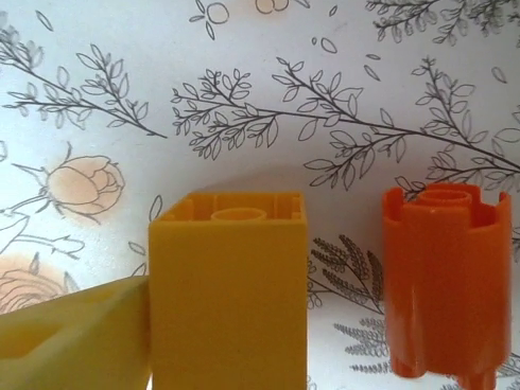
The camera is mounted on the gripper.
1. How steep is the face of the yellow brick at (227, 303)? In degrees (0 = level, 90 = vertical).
2 degrees
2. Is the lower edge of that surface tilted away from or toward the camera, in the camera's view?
away from the camera
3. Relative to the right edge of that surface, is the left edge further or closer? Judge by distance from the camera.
further
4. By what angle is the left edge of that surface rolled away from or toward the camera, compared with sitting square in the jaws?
toward the camera by 6 degrees
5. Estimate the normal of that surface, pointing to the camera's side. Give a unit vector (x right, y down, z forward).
[-0.08, 0.15, -0.98]
